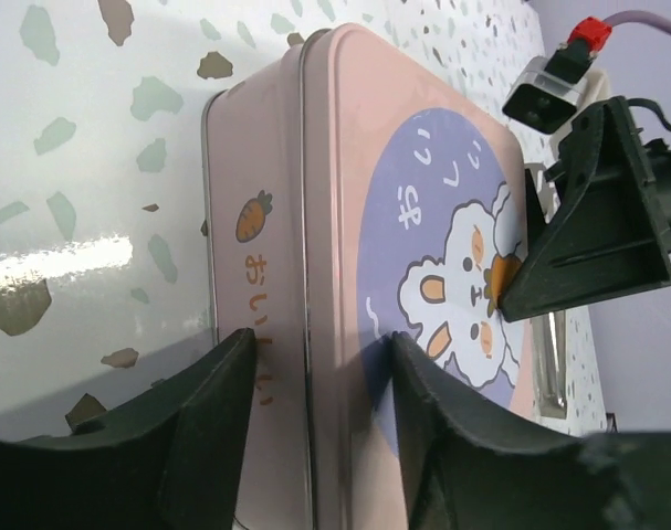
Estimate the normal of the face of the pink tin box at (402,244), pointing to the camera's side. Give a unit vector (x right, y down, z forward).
x=0.76, y=-0.05, z=-0.65

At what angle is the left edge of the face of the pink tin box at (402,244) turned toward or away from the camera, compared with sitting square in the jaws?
50 degrees toward the camera

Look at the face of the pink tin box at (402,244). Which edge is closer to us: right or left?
the left edge

